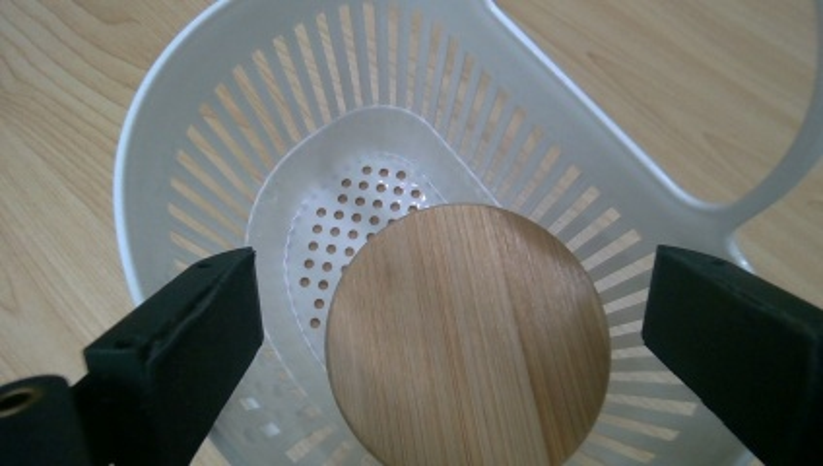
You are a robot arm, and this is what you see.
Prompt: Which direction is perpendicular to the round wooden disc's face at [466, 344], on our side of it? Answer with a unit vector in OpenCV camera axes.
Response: x=0.01, y=-0.33, z=-0.95

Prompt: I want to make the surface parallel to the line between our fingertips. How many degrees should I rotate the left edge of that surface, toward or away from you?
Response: 0°

